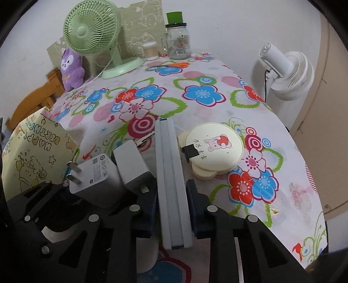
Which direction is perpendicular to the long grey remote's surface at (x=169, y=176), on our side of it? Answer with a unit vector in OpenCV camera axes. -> x=-0.06, y=-0.66, z=-0.75
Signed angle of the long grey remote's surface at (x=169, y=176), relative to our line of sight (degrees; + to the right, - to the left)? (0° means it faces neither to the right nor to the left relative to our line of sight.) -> -5
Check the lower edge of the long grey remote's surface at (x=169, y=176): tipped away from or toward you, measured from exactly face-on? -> toward me
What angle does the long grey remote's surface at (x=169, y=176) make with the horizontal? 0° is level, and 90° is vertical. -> 4°
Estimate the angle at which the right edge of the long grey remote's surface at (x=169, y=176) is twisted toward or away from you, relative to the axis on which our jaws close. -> toward me by 4°
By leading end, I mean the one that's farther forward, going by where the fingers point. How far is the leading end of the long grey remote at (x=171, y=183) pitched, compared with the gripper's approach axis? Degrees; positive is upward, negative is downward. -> 37
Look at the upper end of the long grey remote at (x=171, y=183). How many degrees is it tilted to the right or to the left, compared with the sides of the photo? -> to the left by 6°
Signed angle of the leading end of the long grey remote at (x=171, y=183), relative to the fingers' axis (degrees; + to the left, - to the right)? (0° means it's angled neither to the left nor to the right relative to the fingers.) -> 7
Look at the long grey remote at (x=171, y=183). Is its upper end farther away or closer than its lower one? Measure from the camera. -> farther away
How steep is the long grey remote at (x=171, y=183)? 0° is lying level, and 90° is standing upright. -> 1°
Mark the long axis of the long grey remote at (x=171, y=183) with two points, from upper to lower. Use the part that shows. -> (x=164, y=117) and (x=178, y=249)
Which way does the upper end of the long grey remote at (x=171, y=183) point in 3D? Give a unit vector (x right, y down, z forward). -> x=-0.10, y=-0.74, z=0.66
